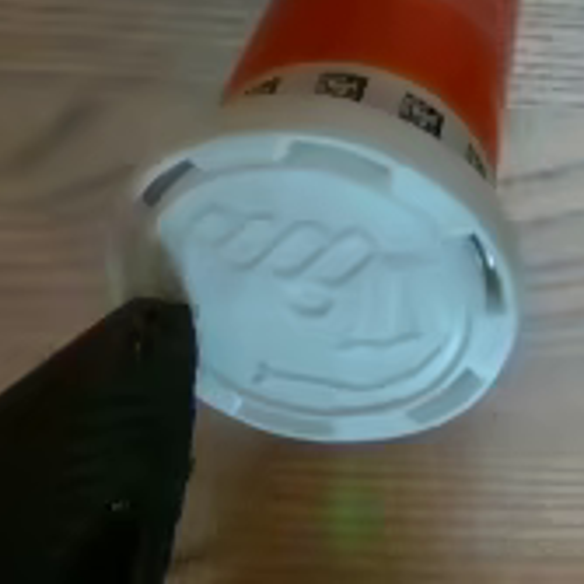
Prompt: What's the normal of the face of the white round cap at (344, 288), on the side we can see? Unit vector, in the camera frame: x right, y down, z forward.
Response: [-0.17, 0.69, -0.70]

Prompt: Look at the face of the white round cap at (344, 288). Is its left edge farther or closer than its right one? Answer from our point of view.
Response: farther

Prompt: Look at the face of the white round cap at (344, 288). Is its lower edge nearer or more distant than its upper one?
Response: more distant

